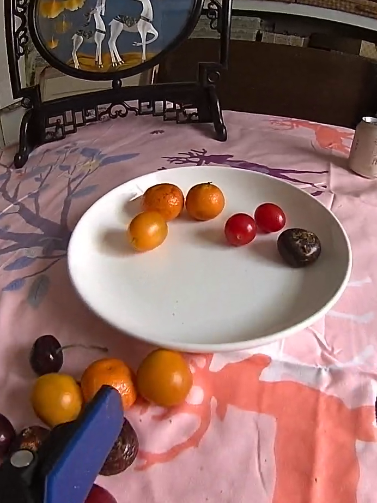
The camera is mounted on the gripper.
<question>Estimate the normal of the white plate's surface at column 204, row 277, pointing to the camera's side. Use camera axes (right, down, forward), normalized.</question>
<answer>x=-0.04, y=-0.77, z=-0.64</answer>
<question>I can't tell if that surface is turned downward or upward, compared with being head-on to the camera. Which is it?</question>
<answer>up</answer>
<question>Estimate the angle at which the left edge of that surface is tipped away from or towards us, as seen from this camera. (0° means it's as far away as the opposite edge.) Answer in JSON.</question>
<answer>{"direction": "away", "degrees": 1}</answer>
